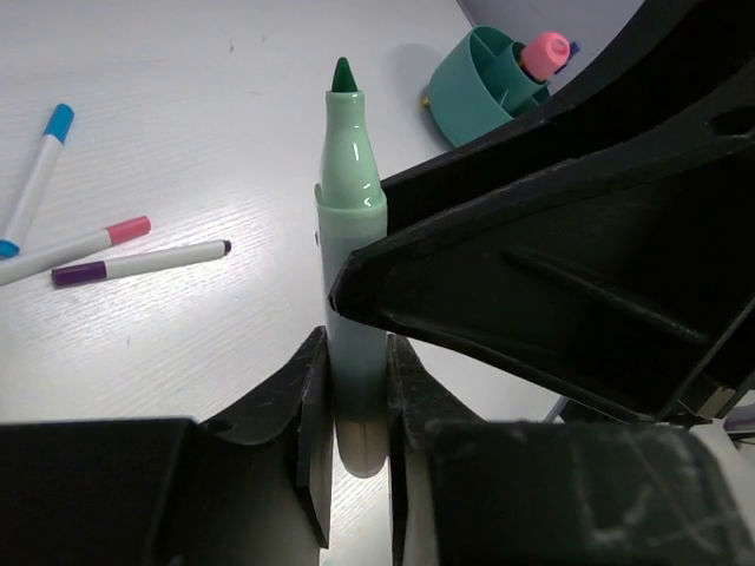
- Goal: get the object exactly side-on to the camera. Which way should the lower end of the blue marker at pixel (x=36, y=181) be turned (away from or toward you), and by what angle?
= turn it away from me by 29 degrees
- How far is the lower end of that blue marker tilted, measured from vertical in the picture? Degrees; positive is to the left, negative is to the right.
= 23
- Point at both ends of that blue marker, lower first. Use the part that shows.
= (x=3, y=258) and (x=68, y=106)
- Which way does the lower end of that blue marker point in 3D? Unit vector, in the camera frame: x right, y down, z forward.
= x=-0.03, y=0.90, z=-0.43
